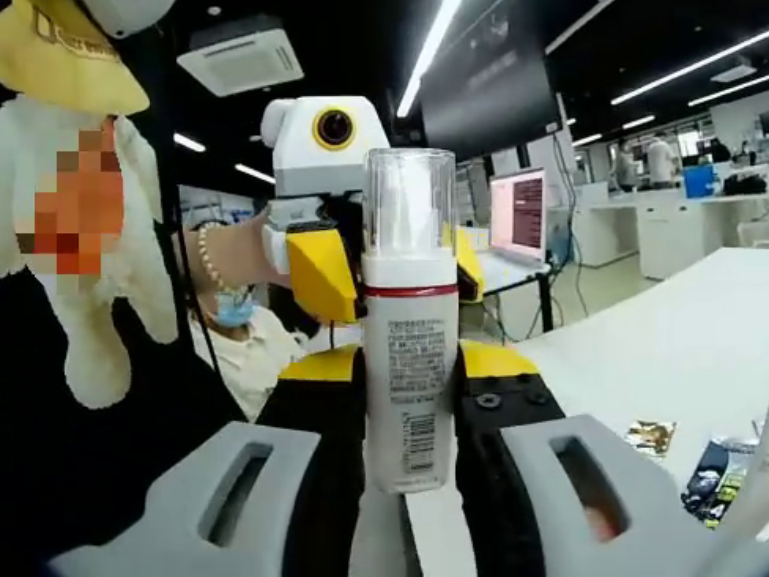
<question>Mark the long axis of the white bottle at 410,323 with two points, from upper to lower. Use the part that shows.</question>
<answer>410,150 and 411,493</answer>
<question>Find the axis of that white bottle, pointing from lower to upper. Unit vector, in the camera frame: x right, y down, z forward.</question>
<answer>(0.00, -1.00, -0.09)</answer>
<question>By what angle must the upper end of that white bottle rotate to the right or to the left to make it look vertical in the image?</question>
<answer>0 degrees</answer>
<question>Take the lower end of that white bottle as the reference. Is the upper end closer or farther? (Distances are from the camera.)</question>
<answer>Closer</answer>
